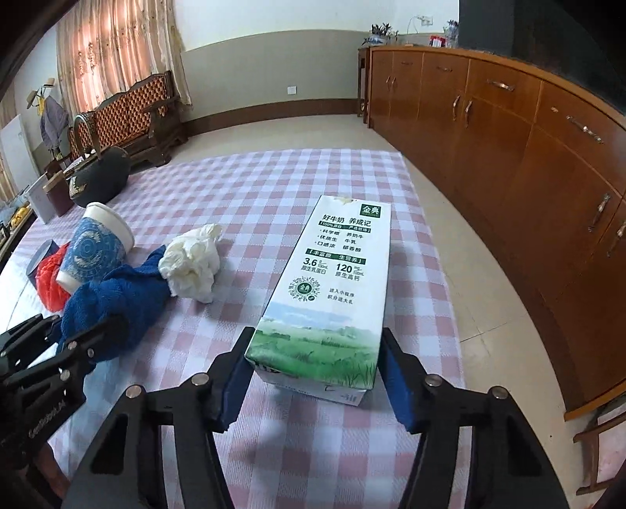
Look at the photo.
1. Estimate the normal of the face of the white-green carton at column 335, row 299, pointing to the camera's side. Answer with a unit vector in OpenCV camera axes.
[-0.02, -0.70, -0.71]
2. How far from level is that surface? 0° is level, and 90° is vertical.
2°
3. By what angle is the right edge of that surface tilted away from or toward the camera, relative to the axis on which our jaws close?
1° toward
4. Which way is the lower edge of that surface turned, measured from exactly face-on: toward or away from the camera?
toward
